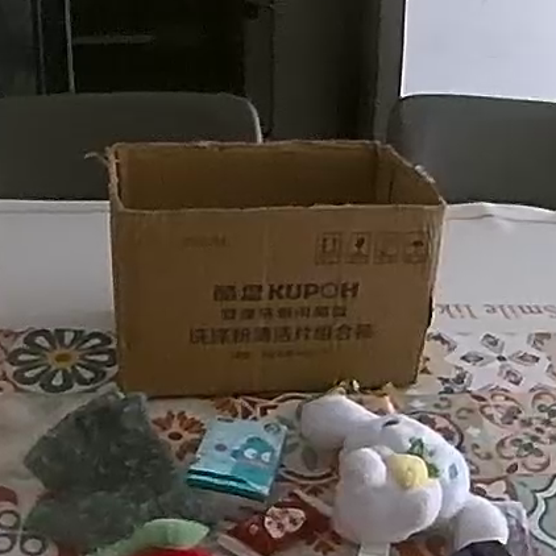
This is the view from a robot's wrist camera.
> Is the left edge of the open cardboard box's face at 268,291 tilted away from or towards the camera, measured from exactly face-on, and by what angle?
Towards by 11 deg
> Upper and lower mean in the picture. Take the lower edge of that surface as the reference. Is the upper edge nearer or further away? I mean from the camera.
Nearer
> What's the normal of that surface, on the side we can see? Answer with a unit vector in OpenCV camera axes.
x=0.18, y=0.47, z=-0.86
